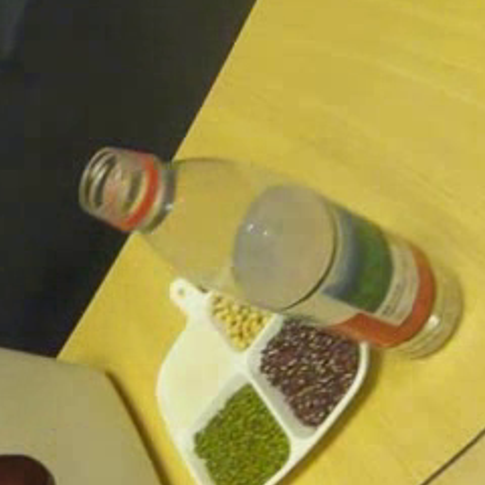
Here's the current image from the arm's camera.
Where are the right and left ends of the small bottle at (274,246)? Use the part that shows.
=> (454,329) and (82,177)
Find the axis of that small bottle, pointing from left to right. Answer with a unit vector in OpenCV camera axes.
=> [0.81, 0.32, 0.49]
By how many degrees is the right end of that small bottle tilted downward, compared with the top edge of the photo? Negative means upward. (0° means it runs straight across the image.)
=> 22
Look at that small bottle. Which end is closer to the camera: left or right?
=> left
